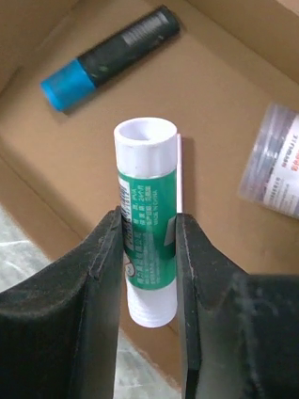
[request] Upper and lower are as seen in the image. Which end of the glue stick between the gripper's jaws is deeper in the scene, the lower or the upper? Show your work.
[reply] Ends: upper [145, 117]; lower [153, 327]
Axis, lower to upper (right, down, forward): (-0.03, -0.84, -0.54)
Result: Lower.
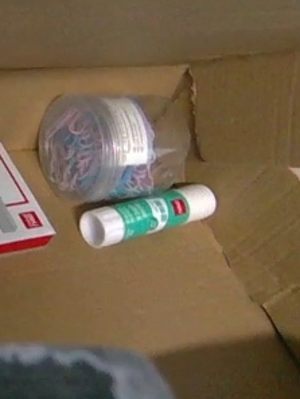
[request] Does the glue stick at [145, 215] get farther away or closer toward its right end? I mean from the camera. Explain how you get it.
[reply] Ends: right [215, 198]; left [80, 232]
Axis, left to right (right, down, forward): (0.72, -0.20, 0.67)
Result: Farther away.
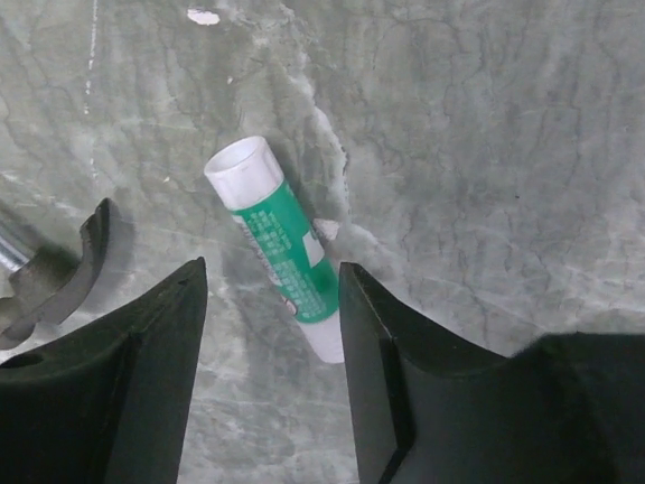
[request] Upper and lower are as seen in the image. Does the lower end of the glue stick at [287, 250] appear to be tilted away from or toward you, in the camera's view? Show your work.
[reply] Ends: lower [342, 361]; upper [233, 143]
Axis, upper to lower (right, down, forward): (0.35, 0.78, 0.52)
Result: Away.
